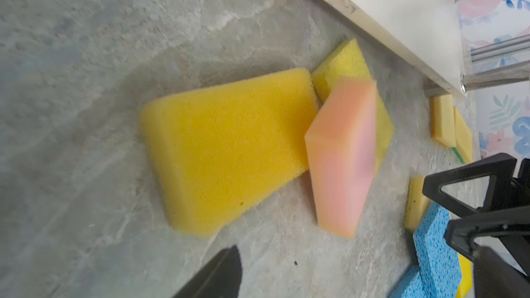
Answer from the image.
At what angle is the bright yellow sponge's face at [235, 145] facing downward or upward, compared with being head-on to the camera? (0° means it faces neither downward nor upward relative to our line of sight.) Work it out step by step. Normal (right, down, forward): [0.60, -0.06, -0.79]
Result: upward by 5°
